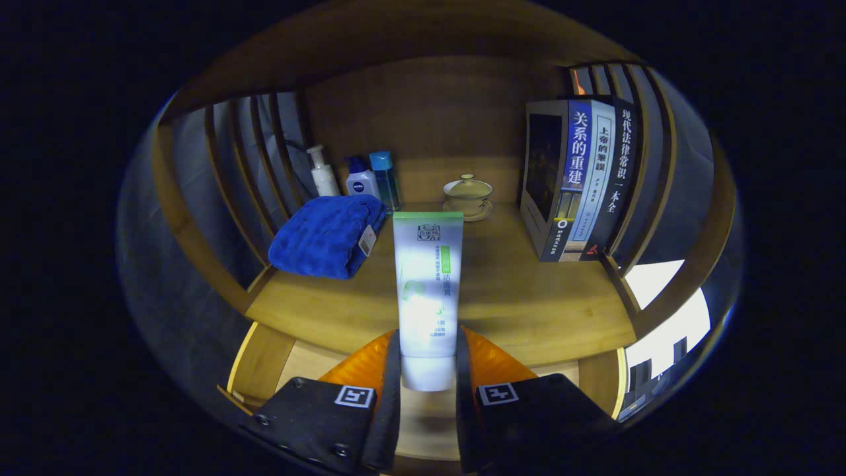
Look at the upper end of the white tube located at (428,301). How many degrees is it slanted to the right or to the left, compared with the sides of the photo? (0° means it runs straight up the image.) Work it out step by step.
Ends: upper (428,211); lower (429,391)
Result: 0 degrees
